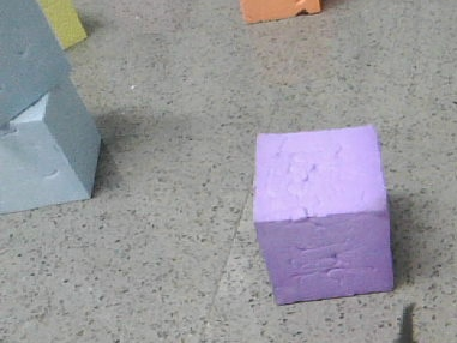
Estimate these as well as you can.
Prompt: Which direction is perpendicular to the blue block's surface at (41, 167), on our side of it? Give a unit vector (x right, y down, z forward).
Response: (0.06, 0.64, -0.76)

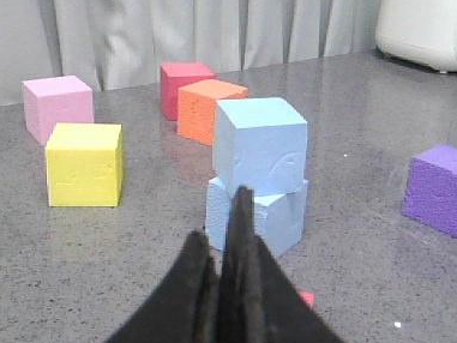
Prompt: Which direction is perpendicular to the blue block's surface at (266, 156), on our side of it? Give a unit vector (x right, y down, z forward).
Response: (0.30, 0.43, -0.85)

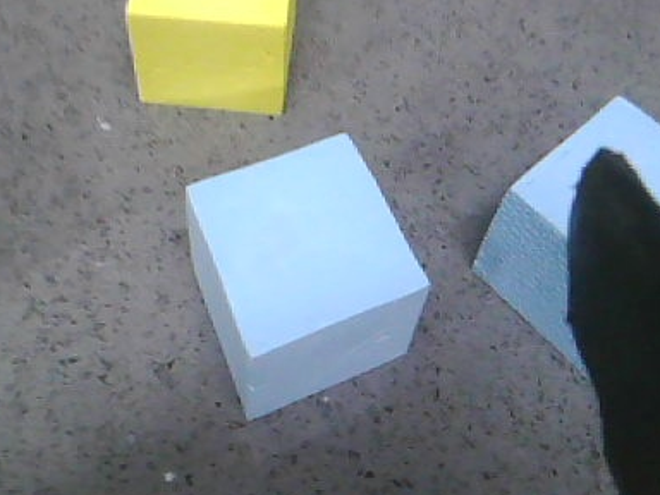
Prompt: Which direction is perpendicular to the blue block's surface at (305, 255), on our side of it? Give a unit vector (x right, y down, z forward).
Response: (0.08, -0.46, -0.89)

